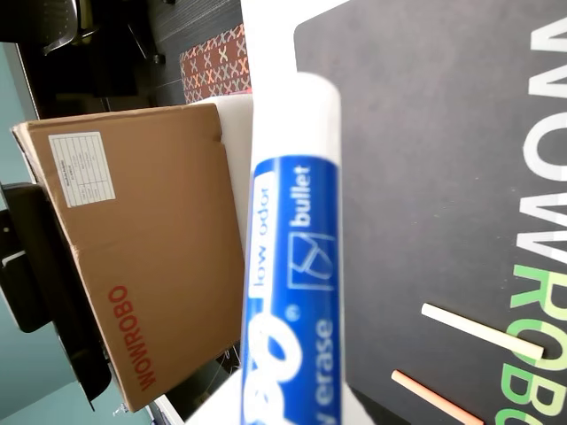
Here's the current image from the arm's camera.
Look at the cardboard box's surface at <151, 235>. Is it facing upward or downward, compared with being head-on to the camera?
Downward.
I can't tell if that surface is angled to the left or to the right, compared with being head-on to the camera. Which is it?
To the right.
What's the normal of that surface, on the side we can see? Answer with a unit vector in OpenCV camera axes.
x=0.65, y=0.20, z=-0.73
